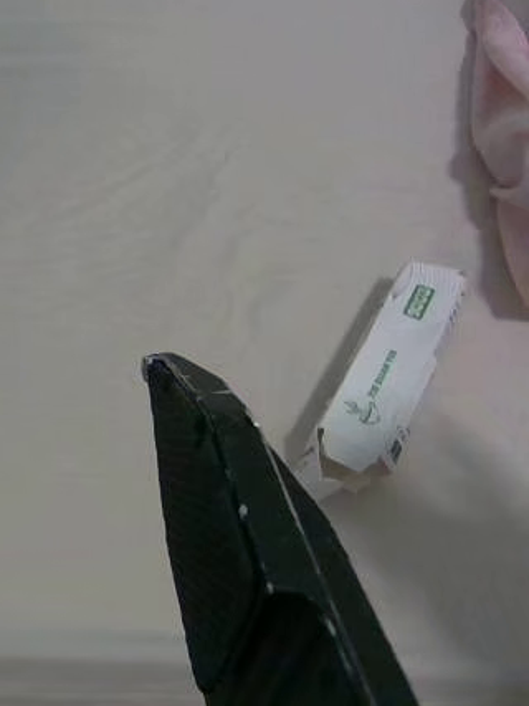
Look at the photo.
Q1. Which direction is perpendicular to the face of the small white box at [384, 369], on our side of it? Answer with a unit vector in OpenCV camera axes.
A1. (0.15, -0.52, -0.84)

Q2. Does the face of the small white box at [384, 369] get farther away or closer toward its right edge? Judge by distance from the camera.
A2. farther away

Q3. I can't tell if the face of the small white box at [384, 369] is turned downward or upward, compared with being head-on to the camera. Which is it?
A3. upward

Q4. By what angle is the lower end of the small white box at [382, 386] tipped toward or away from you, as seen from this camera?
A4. 33 degrees toward me

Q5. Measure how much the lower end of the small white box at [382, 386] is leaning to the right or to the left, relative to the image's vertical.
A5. 25 degrees to the left

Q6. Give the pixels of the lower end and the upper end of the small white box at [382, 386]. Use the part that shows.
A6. [326, 503] and [439, 265]

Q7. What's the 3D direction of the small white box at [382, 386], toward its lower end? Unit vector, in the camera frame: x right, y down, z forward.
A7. (-0.41, 0.75, -0.51)

